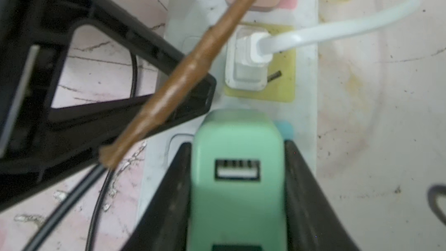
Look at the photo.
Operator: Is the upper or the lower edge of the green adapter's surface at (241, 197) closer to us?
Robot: Upper.
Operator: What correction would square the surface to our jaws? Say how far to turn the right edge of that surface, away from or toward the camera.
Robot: Turn it toward the camera by 2°.
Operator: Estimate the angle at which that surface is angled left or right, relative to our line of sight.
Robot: Right by 4°.
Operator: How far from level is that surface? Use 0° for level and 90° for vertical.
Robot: 2°.
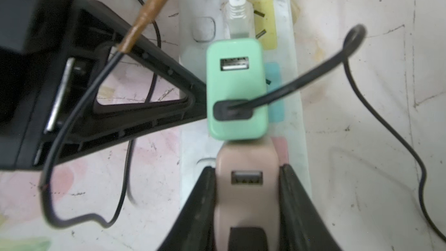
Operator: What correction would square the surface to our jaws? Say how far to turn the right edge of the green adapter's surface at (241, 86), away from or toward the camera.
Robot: Turn it away from the camera by 5°.
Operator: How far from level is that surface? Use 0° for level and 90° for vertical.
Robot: 6°.
